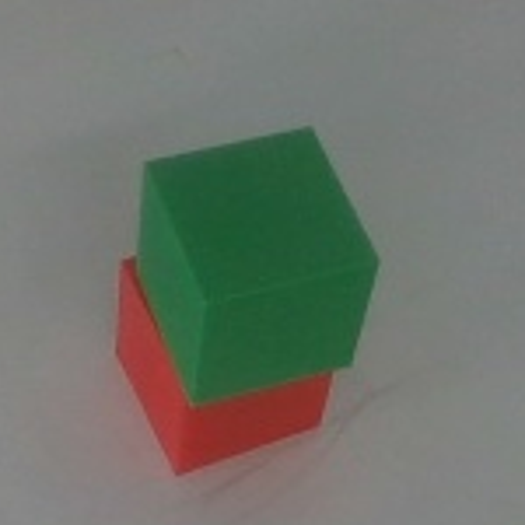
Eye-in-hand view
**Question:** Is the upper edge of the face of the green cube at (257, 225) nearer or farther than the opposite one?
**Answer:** farther

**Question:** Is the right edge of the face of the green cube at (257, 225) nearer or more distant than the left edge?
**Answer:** more distant

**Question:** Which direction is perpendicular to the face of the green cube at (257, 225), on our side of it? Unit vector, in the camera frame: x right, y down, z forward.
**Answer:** x=0.13, y=-0.58, z=-0.80

